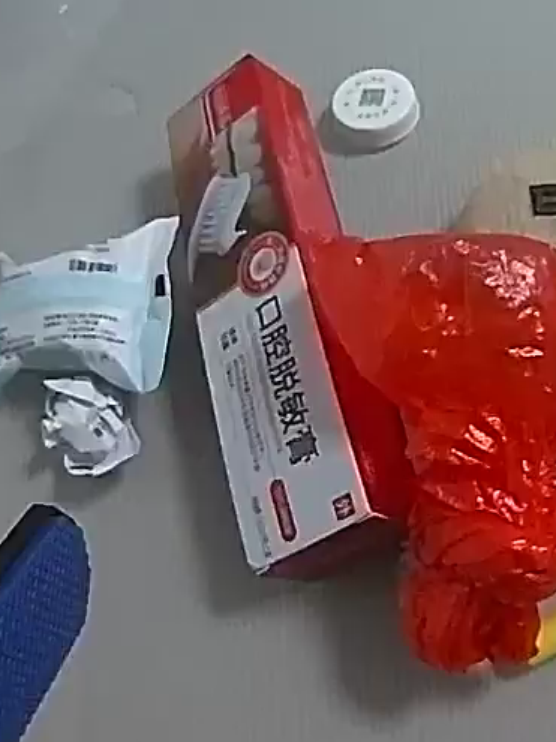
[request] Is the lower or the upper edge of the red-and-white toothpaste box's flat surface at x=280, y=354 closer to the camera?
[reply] The lower edge.
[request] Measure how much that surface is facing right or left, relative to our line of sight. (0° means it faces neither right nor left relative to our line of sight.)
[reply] Left by 42 deg.
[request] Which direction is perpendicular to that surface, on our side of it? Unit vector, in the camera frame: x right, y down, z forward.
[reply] (-0.65, -0.26, -0.72)
